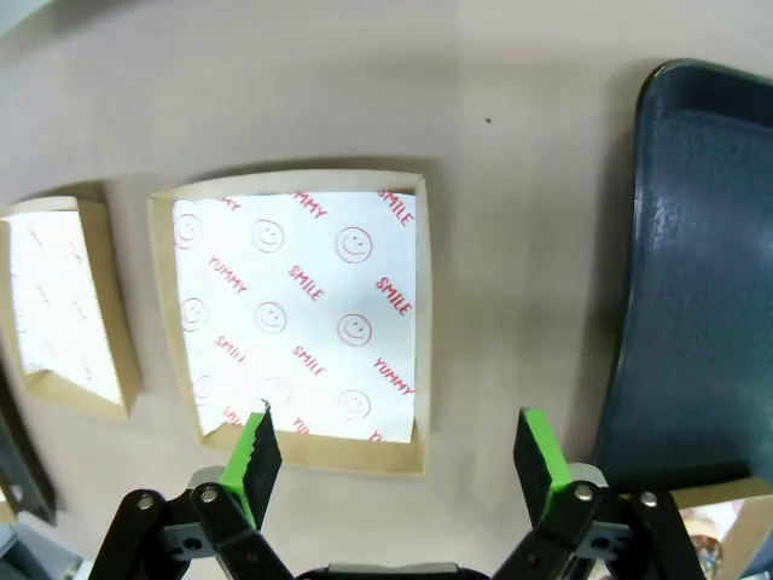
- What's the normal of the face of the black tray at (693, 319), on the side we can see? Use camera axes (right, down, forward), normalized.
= x=-0.16, y=0.29, z=-0.94
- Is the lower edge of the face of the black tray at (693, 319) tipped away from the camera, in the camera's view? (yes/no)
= Yes.
